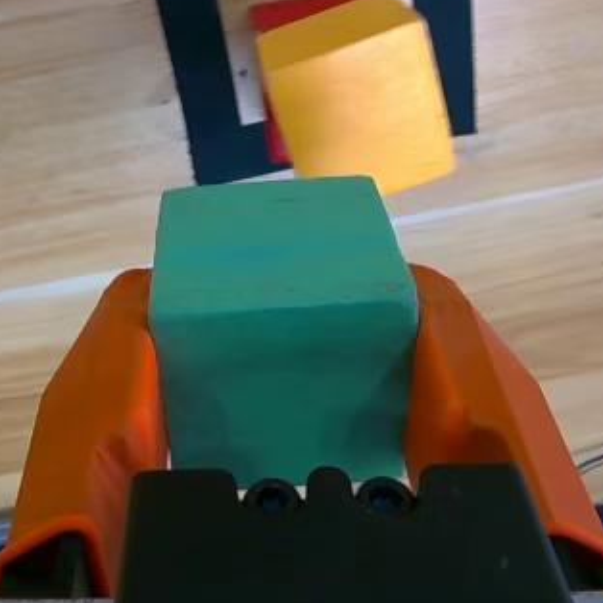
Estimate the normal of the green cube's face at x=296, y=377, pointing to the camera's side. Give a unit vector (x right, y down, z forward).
[0.06, 0.57, -0.82]

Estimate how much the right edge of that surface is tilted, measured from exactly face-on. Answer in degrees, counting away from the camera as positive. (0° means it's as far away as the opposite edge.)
4

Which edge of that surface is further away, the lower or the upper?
Lower.

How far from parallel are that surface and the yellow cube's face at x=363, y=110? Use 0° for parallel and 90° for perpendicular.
3°.

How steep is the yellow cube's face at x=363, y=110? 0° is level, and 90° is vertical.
2°.

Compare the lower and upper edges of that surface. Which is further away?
Lower.

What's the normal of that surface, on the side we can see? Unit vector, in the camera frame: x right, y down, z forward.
[0.09, 0.54, -0.84]

